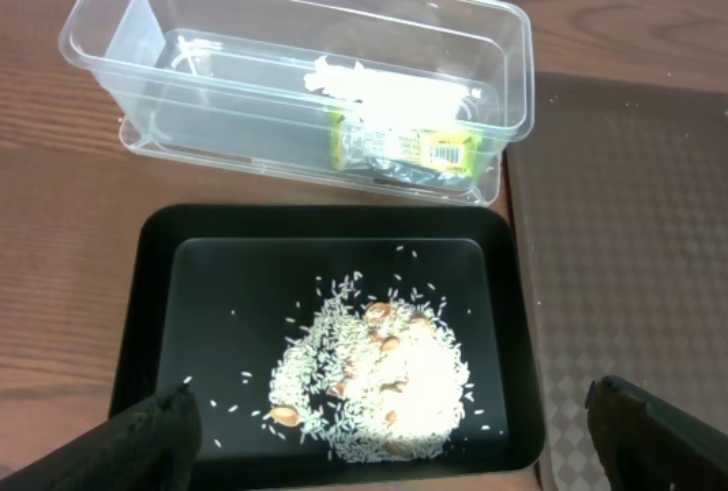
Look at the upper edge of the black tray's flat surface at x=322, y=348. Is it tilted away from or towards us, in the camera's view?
Away
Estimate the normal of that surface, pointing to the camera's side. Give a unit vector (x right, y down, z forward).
[0.07, -0.39, -0.92]
